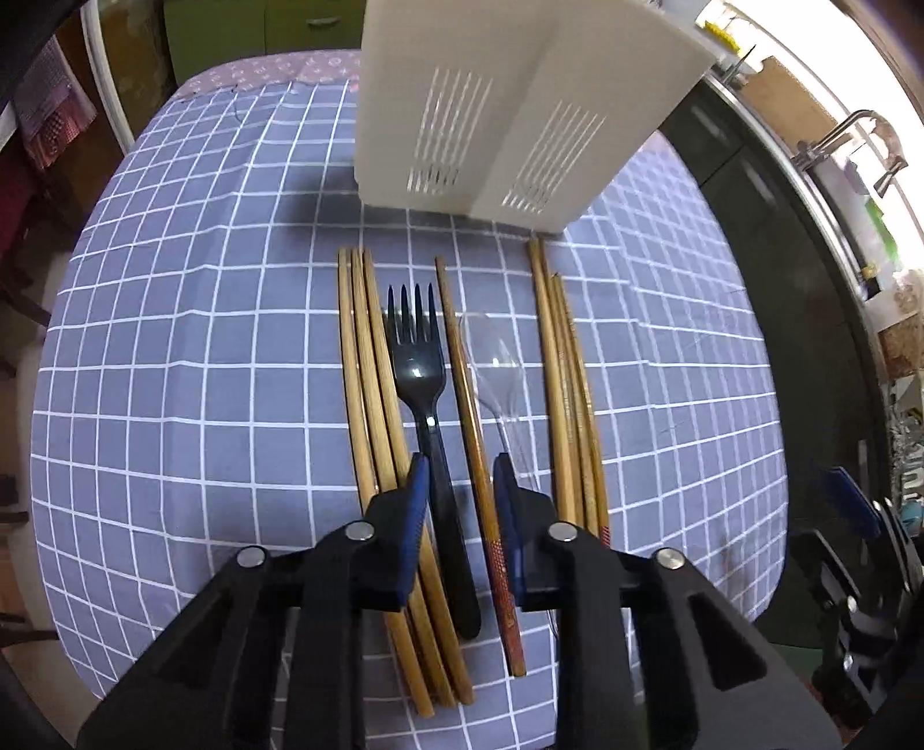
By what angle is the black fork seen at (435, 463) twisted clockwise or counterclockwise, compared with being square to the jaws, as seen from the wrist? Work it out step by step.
Ends: upper (407, 284); lower (470, 638)
Axis, lower to upper (right, down, forward): (-0.18, -0.94, 0.28)
Fingers: (-0.02, -0.26, 0.97)
Result: 12 deg CCW
